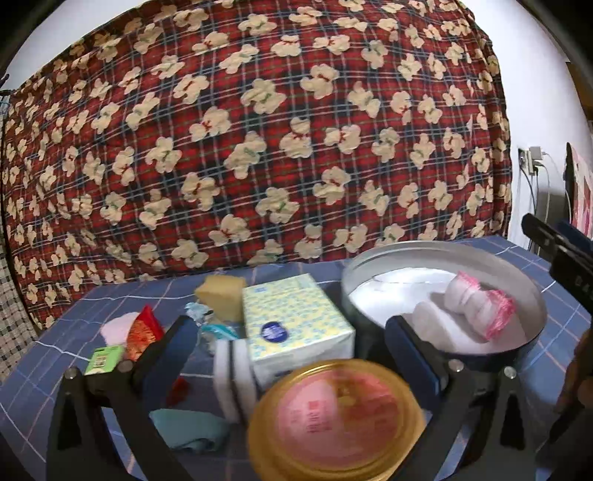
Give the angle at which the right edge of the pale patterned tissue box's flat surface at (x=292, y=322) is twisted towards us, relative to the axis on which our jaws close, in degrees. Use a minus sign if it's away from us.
7

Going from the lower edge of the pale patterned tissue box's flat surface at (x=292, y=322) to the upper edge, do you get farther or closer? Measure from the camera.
farther

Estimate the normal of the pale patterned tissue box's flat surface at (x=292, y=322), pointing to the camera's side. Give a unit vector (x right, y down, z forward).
[-0.11, -0.94, -0.33]

